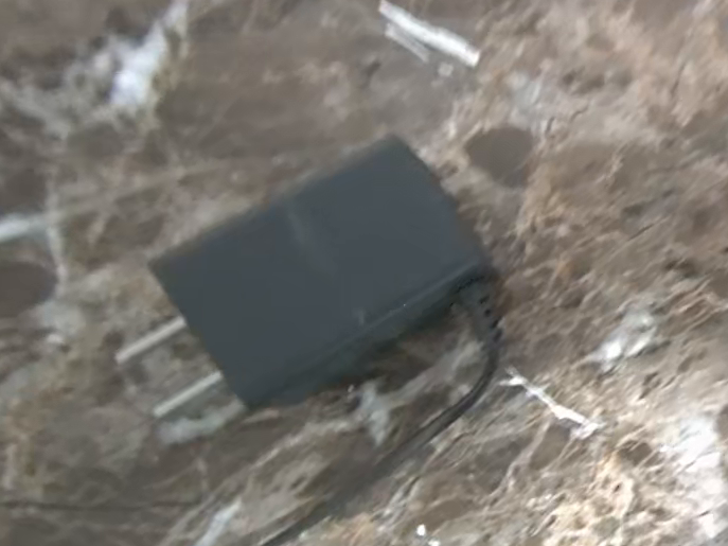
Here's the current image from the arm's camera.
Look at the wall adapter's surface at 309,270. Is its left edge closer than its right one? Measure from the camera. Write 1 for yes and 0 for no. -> 0
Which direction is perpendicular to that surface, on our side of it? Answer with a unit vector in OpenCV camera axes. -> [-0.30, -0.10, -0.95]
